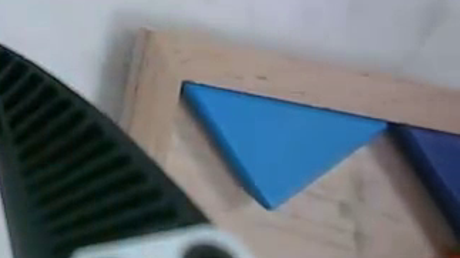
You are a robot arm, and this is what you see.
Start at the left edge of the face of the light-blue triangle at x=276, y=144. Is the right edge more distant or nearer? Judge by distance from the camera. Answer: more distant
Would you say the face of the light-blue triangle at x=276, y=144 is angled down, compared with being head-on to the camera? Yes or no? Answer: yes
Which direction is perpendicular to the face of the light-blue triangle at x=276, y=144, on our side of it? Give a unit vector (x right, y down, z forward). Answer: [0.36, 0.17, -0.92]
